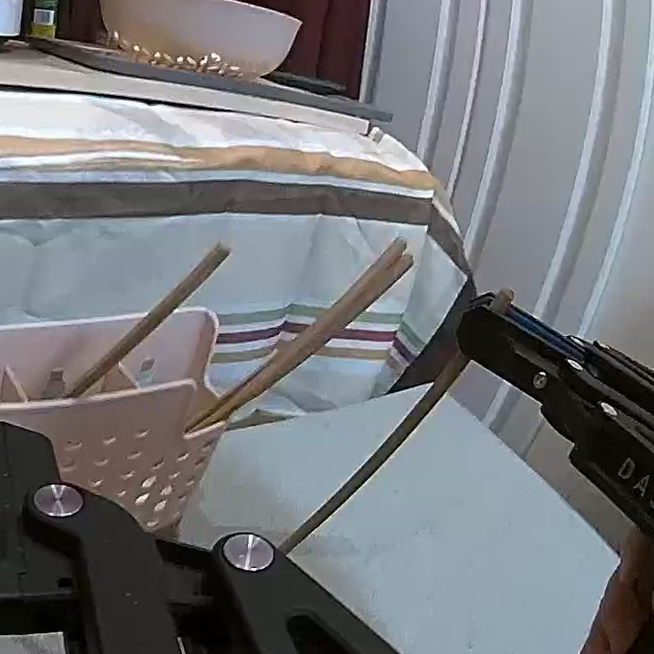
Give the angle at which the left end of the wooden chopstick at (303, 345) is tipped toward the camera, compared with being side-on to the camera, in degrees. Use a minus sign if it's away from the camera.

-12

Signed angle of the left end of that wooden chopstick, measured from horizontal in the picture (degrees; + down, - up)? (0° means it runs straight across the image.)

40

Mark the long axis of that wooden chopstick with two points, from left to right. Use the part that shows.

(188, 434) and (410, 248)

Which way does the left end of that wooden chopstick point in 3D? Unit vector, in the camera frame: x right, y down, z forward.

(-0.78, 0.62, 0.14)

